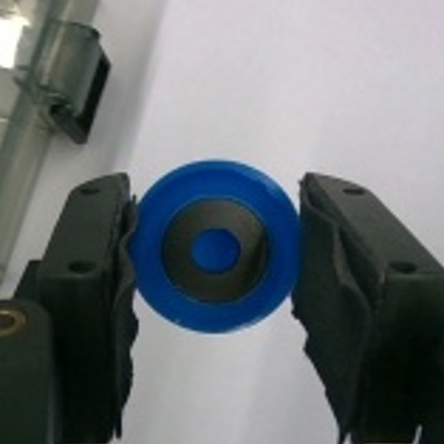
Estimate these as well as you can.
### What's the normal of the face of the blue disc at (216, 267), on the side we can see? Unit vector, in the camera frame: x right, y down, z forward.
[0.09, 0.01, -1.00]

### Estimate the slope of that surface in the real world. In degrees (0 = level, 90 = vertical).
12 deg

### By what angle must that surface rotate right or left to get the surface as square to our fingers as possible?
Turn it left by 1 deg

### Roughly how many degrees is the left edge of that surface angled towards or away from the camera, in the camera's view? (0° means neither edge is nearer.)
Towards by 5 deg

